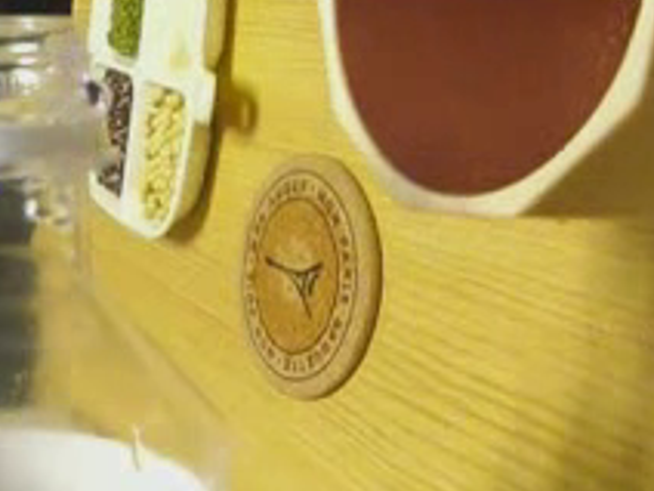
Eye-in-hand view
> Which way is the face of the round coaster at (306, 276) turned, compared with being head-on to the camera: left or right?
left
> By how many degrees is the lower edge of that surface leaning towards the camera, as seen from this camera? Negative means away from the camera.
10
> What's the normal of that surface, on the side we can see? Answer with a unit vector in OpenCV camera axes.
(-0.80, -0.11, -0.59)
